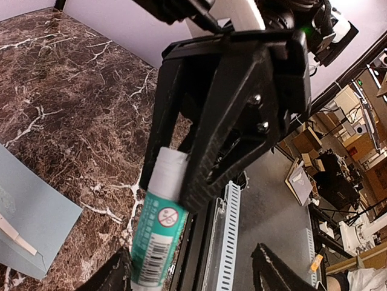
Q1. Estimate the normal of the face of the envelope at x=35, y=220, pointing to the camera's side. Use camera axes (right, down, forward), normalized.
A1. (0.56, -0.57, -0.60)

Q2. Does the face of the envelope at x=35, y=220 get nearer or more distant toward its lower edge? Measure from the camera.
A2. nearer

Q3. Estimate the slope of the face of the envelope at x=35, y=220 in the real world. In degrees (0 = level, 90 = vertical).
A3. 0°

